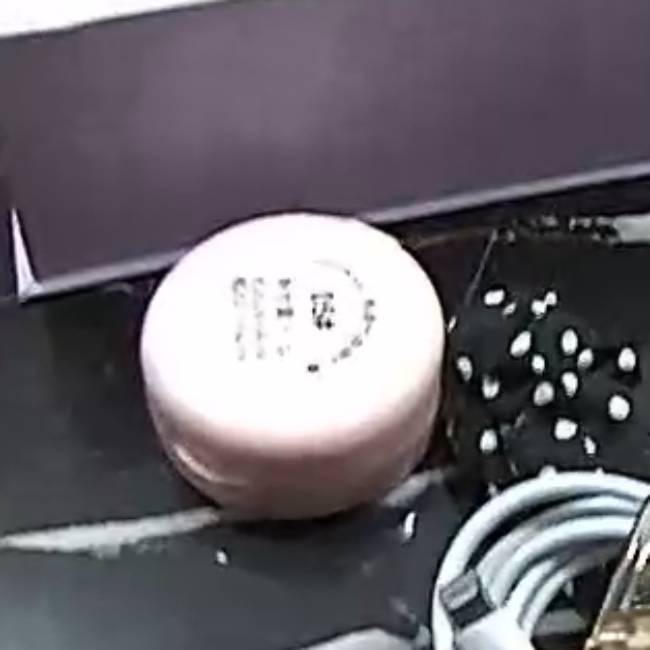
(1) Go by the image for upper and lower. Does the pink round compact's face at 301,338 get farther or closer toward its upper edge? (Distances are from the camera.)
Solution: Farther.
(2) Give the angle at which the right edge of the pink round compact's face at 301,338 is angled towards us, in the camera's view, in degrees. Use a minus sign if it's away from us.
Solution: 5
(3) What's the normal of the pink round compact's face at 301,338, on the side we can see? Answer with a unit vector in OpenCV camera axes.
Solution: [-0.05, -0.64, -0.77]
